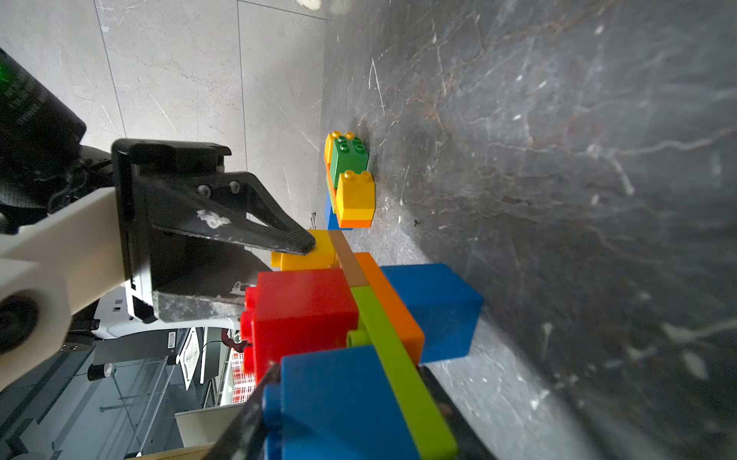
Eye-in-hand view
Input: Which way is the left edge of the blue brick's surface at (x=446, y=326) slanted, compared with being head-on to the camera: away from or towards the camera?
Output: towards
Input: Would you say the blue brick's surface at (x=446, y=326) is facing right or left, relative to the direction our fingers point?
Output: right
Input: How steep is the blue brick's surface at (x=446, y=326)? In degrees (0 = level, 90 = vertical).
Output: 86°
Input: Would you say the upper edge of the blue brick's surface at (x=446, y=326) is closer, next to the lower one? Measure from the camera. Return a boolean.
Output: true
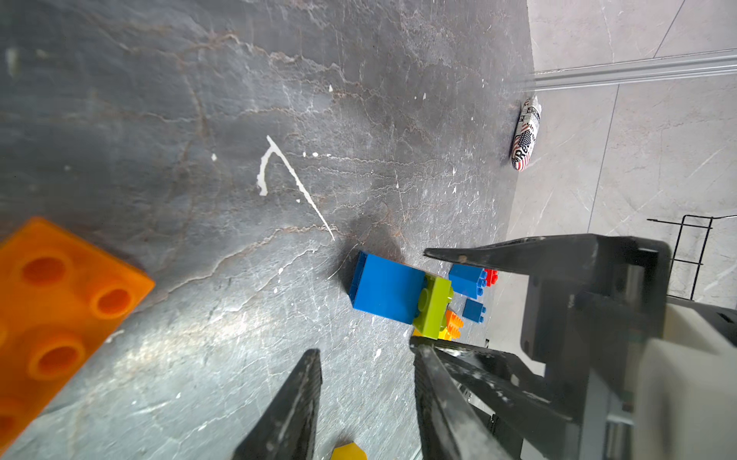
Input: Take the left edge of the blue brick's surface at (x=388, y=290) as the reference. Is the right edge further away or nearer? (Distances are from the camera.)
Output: further away
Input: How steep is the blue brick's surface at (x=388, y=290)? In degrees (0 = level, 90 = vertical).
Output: 43°
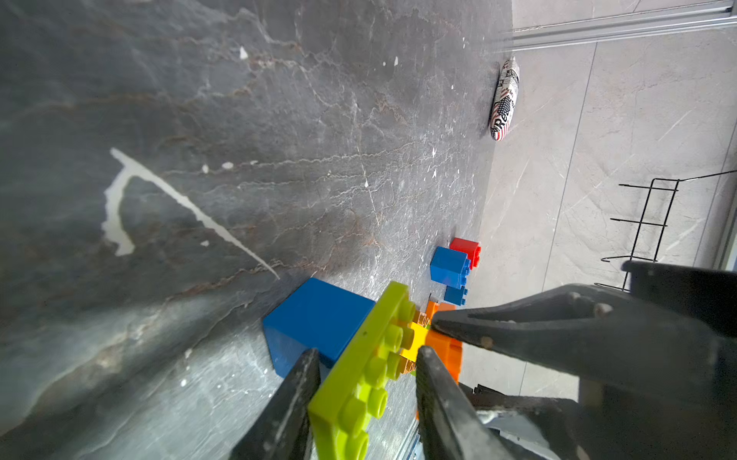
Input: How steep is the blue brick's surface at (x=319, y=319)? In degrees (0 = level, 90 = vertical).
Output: 88°
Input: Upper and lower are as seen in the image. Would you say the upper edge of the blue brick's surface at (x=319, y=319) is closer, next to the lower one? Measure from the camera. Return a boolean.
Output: false
